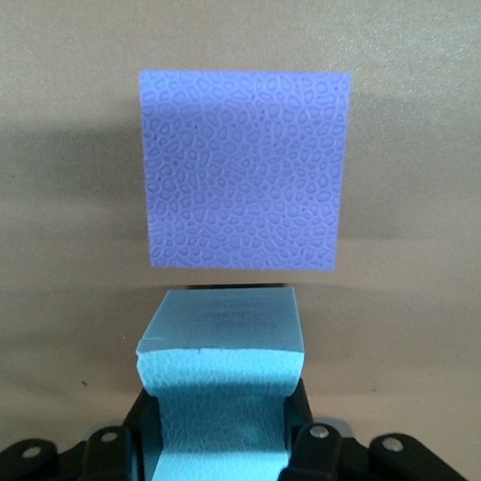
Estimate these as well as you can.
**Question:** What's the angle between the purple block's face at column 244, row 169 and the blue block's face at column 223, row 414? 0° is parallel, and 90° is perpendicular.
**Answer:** 3°

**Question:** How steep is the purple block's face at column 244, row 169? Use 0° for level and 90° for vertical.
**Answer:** 1°

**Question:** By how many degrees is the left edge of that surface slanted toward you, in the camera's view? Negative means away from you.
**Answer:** -2

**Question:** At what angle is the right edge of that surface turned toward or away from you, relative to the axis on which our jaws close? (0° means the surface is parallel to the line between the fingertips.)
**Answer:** toward by 2°

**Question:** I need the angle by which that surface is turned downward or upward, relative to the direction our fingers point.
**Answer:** down by 13°

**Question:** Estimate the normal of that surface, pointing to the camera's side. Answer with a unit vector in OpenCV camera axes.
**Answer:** (-0.05, 0.30, -0.95)

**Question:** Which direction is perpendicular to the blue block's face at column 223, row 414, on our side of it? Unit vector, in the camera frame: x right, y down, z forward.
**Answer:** (-0.03, 0.25, -0.97)

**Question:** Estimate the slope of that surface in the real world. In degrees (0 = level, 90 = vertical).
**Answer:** 3°

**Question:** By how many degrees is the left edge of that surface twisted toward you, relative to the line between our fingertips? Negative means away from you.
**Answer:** -1

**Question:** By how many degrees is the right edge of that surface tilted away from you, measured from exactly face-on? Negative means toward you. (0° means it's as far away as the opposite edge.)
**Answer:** -5

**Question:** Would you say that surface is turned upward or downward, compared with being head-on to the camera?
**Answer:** down

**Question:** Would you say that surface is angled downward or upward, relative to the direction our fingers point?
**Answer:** down

